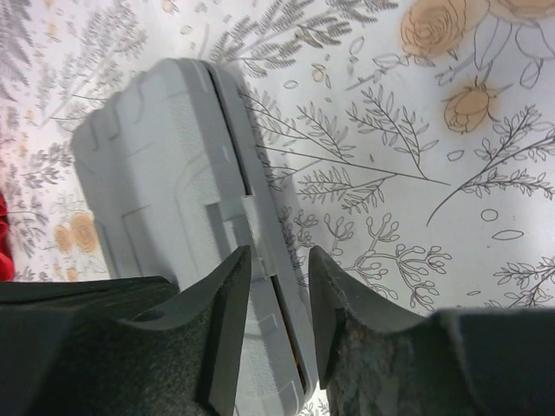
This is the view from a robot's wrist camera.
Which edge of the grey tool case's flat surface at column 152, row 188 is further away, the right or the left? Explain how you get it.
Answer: Normal (right, down, forward): x=-0.55, y=0.18, z=-0.82
Result: the left edge
